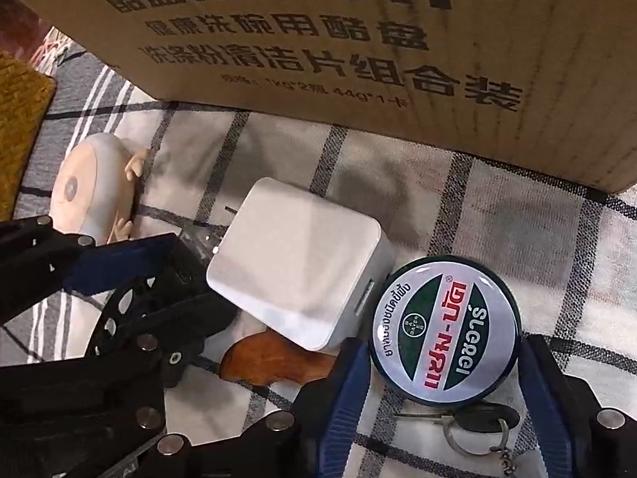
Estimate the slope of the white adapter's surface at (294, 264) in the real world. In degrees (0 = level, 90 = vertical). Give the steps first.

Normal (right, down, forward): [-0.38, -0.31, -0.87]
Up: [-0.38, -0.16, -0.91]
Result: 9°.

